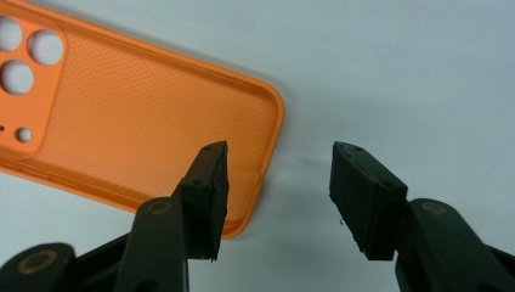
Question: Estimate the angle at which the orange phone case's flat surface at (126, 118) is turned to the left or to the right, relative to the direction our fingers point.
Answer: To the left by 1°.

